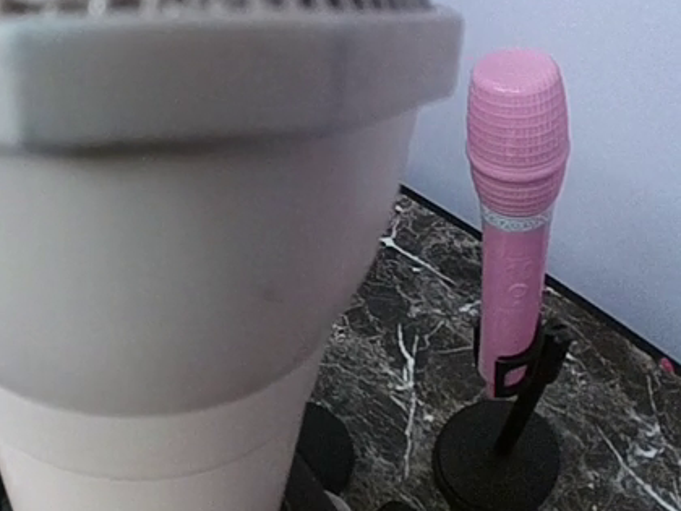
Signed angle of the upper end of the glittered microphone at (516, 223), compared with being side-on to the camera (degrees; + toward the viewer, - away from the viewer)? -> 50
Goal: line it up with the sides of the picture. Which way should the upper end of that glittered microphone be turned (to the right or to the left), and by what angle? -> turn it to the left by 3°
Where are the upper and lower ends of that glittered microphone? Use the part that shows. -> (516, 49) and (495, 395)
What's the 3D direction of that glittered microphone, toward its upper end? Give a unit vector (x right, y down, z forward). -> (-0.16, -0.67, -0.72)
